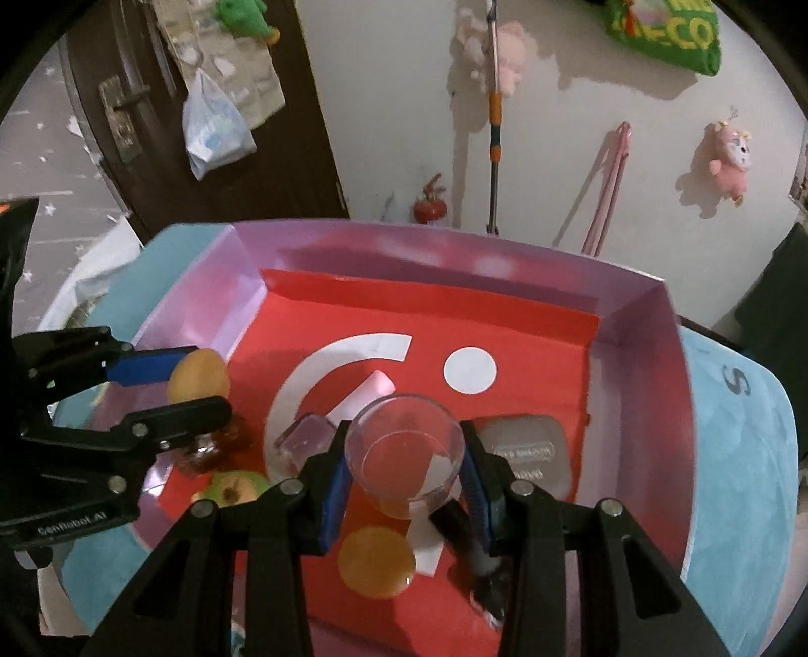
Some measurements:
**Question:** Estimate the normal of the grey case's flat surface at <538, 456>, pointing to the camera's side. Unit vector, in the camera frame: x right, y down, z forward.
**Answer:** x=-0.12, y=-0.57, z=-0.81

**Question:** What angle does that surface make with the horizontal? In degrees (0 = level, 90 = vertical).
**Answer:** 2°

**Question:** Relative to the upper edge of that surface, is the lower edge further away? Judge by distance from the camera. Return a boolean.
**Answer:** False

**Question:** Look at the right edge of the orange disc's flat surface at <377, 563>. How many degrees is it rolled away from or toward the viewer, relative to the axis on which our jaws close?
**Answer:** Toward the viewer by 6°

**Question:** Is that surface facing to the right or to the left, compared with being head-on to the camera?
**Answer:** To the left

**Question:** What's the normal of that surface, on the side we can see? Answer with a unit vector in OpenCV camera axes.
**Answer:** x=-0.11, y=-0.61, z=-0.79

